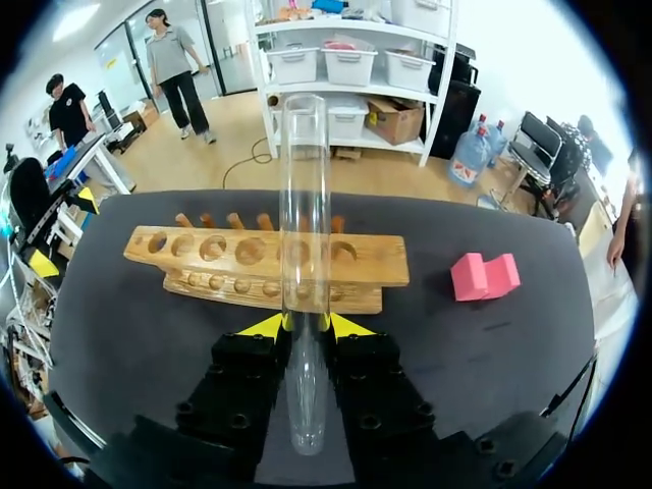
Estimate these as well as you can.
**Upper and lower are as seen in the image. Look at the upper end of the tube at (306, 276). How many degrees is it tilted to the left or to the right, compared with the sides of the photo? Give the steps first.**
Ends: upper (306, 94); lower (309, 455)
Result: 0°.

